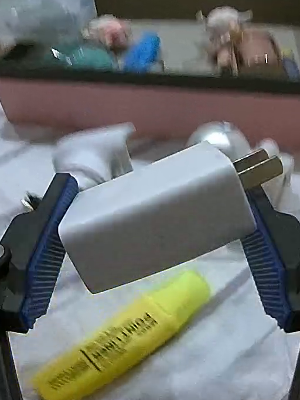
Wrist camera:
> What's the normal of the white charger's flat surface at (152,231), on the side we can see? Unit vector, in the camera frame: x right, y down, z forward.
[0.13, 0.31, -0.94]
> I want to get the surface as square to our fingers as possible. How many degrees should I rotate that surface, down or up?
turn it down by 14°
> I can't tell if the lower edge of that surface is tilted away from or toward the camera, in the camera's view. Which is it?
away
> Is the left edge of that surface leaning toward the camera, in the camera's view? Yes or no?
yes
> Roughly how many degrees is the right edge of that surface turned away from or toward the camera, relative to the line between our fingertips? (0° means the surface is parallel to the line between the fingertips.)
away by 8°
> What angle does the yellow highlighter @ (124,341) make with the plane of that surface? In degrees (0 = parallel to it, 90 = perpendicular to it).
25°
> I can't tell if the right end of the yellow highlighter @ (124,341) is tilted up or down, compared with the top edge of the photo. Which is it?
up
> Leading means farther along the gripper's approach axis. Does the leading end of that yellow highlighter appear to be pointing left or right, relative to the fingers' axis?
right
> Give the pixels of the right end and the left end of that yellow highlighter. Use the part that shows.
(202,277) and (40,396)
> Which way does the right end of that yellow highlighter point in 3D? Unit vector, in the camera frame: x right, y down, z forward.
[0.75, -0.55, 0.37]
